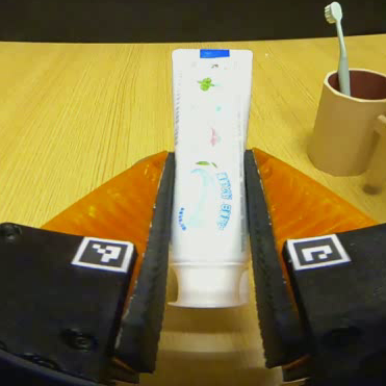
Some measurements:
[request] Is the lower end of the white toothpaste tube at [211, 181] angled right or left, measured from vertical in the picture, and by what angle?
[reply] left by 2 degrees
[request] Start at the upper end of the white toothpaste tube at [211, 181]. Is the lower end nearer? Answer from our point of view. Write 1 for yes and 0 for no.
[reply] 1
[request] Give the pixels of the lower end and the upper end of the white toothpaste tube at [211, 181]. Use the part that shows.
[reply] [205, 308] and [215, 49]
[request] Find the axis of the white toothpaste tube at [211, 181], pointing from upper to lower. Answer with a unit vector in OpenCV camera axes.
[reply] (-0.06, 0.99, -0.16)
